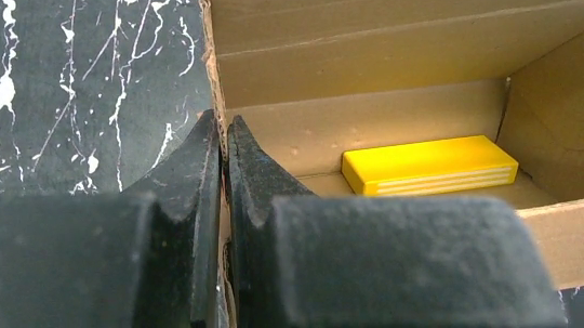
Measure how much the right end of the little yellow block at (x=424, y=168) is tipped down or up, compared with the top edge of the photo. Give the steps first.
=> Ends: right (x=516, y=159); left (x=343, y=176)
Result: 6° up
